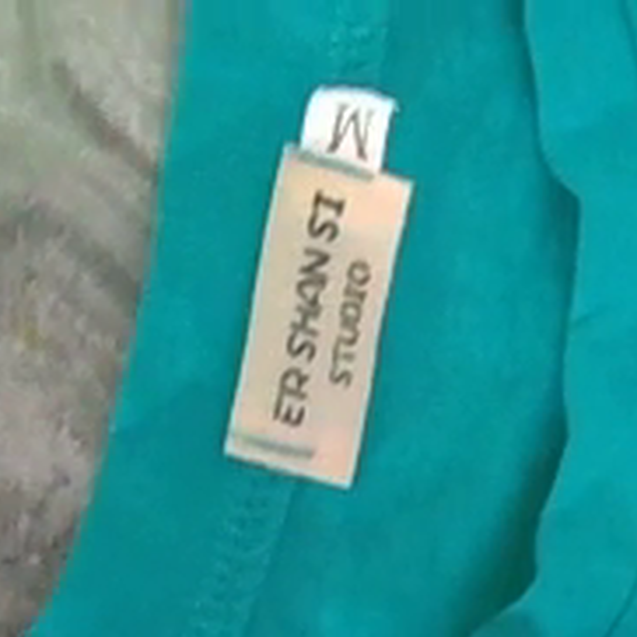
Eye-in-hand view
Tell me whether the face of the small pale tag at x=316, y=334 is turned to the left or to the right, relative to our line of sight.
right
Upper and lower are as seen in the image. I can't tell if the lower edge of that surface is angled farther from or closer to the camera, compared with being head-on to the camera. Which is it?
closer
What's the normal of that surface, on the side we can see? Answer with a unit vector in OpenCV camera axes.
x=0.15, y=-0.26, z=-0.95
